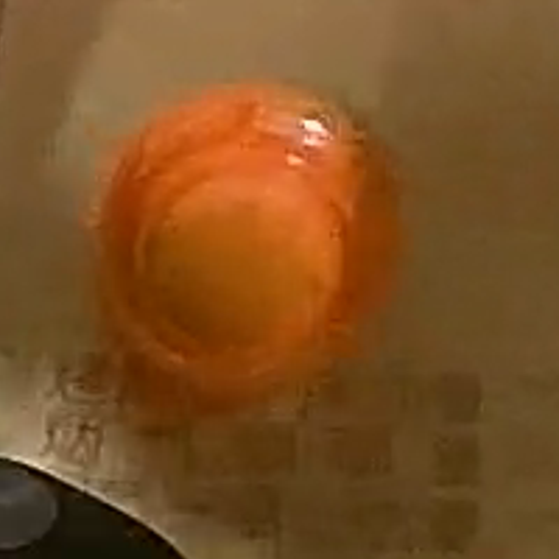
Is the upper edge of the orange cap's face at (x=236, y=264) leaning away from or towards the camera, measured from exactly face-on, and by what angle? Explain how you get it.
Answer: Normal (right, down, forward): (-0.25, 0.05, -0.97)
Result: 3 deg towards the camera
